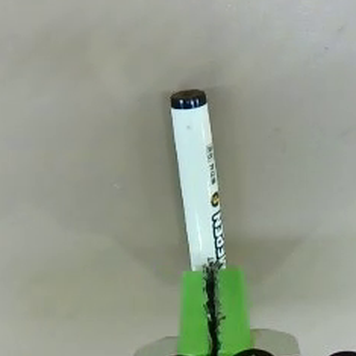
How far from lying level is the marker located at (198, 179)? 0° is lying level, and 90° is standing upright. 0°
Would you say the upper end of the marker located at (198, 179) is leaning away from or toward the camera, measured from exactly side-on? Toward
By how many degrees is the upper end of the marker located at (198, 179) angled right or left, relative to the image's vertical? 7° left
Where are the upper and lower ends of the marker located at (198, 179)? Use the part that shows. (186, 90) and (209, 268)
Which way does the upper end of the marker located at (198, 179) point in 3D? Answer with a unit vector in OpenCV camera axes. (-0.13, -0.91, -0.39)
